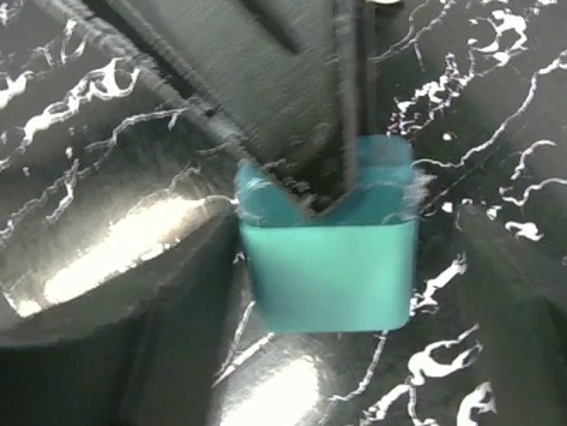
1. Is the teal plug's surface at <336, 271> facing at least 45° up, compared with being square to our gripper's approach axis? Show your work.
Normal (right, down, forward): (-0.11, 0.52, -0.85)
Fingers: (0.07, -0.83, 0.55)
Result: No.
